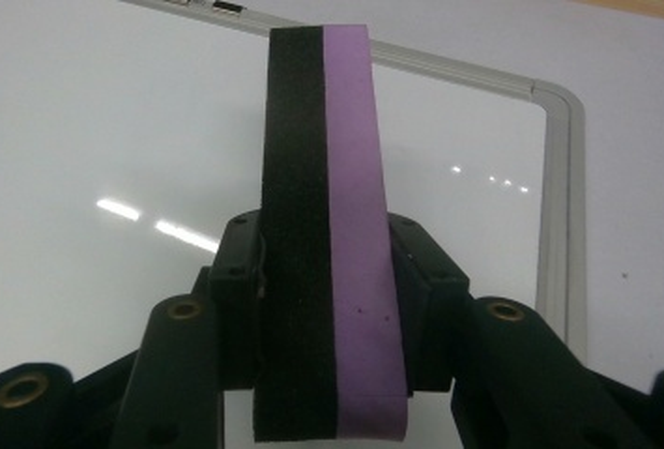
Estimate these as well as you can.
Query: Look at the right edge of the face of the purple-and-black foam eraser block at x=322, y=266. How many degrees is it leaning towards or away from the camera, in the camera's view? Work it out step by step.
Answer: Normal (right, down, forward): (0.08, -0.45, -0.89)
Result: Away by 4°.
